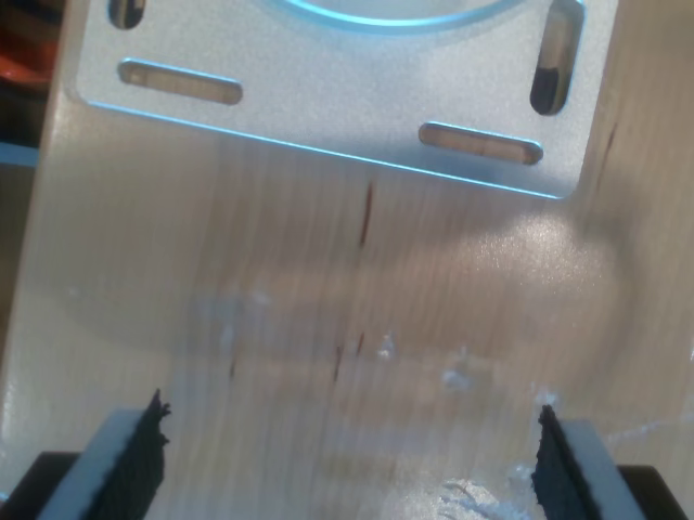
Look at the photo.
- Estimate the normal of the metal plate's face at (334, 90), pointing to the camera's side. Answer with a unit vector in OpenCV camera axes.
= x=0.00, y=0.11, z=-0.99
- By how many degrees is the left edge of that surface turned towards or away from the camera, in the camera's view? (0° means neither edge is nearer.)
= 1 degree away.
